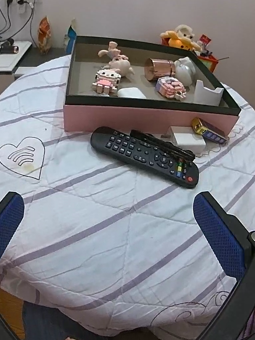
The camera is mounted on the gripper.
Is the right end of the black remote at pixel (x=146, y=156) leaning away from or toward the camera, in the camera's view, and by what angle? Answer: Away by 3°.
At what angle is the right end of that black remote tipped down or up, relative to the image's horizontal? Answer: Down by 23°.
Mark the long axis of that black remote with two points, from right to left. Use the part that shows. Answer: (x=199, y=179) and (x=92, y=133)
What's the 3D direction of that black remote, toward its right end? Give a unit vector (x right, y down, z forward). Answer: x=0.92, y=0.40, z=0.00
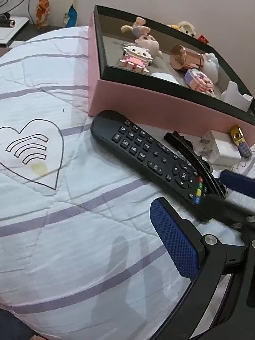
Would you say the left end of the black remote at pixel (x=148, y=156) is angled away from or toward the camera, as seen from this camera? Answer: Toward.
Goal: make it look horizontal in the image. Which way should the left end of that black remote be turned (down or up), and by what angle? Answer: Turn it down by 36°.
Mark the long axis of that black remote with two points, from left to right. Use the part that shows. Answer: (x=94, y=118) and (x=200, y=195)
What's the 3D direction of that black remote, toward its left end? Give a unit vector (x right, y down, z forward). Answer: x=-0.81, y=-0.57, z=-0.13
